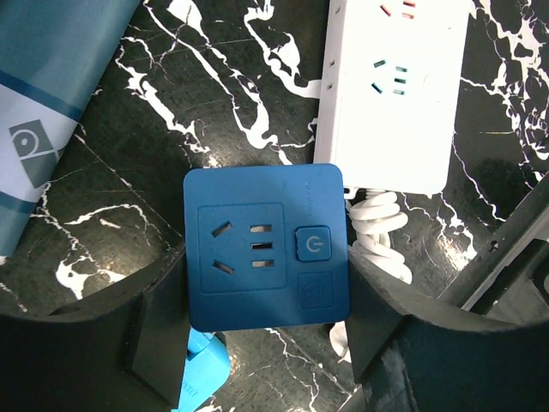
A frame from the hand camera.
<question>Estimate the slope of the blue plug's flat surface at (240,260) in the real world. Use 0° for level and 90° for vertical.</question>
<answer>15°</answer>
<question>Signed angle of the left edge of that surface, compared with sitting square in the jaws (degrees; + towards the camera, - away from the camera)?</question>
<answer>3</answer>
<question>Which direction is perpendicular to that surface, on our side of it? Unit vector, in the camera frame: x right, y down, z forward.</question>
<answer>x=0.06, y=-0.06, z=-1.00</answer>
